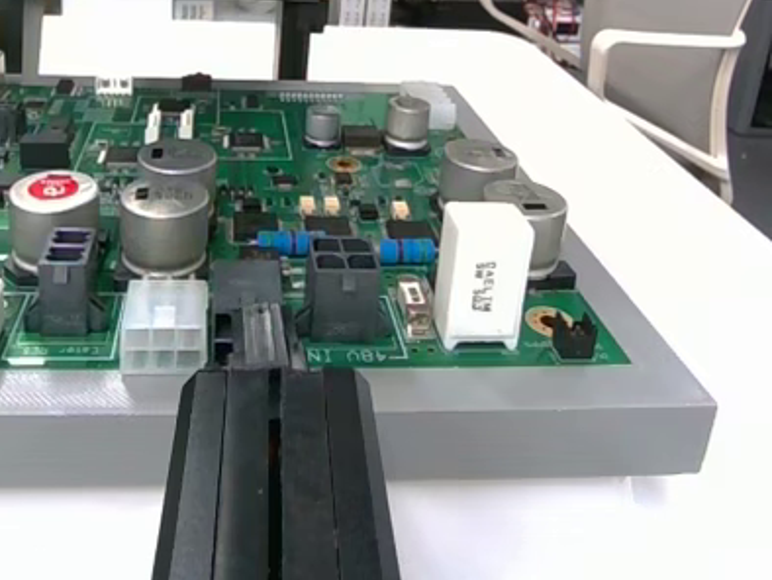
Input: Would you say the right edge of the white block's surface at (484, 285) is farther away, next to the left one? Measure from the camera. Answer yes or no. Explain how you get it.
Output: Normal (right, down, forward): (0.12, 0.47, -0.87)
Result: yes
